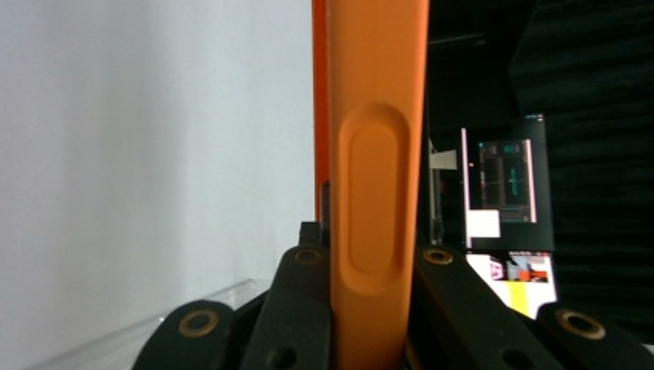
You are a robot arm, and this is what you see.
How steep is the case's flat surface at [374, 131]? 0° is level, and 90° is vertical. 72 degrees.
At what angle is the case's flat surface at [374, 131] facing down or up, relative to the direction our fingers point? 2 degrees down.
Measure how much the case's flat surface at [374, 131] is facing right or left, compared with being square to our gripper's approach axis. 0 degrees.
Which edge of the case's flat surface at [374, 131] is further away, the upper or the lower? Lower.
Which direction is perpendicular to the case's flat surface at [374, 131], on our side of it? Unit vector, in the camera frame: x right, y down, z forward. x=0.00, y=0.35, z=-0.94
